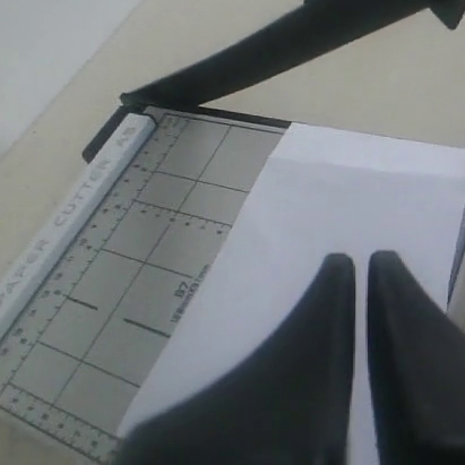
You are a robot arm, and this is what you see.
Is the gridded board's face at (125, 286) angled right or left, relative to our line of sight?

Left.

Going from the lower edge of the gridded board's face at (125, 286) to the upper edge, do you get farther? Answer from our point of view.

Yes.

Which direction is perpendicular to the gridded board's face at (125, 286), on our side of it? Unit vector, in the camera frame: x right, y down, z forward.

x=-0.40, y=-0.48, z=-0.78

